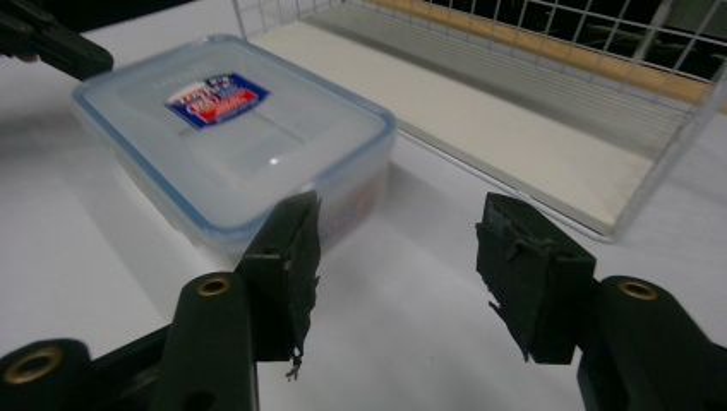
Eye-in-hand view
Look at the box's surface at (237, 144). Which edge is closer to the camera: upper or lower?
lower

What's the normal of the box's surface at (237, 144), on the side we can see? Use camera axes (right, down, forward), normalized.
(-0.02, -0.66, -0.75)

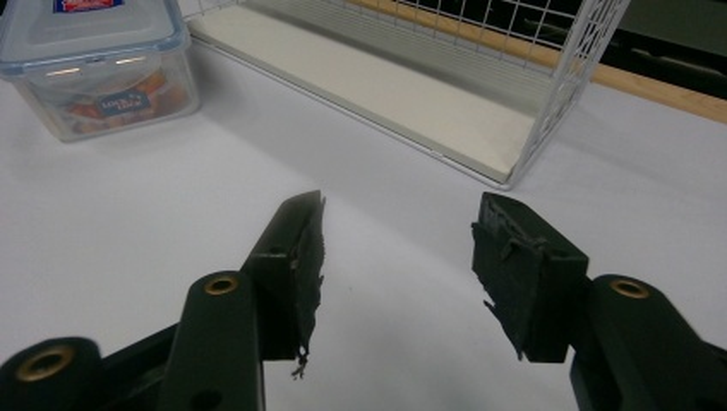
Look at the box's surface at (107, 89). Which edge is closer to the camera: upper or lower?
upper

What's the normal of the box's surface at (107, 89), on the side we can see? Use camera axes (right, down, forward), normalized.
(0.43, 0.76, -0.50)

